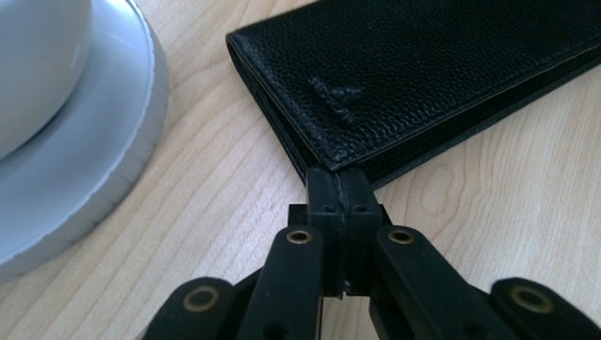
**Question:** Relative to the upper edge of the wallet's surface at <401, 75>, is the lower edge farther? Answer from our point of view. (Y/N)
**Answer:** N

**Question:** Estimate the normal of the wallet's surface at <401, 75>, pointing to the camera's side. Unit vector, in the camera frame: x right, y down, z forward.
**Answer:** x=-0.01, y=-0.44, z=-0.90

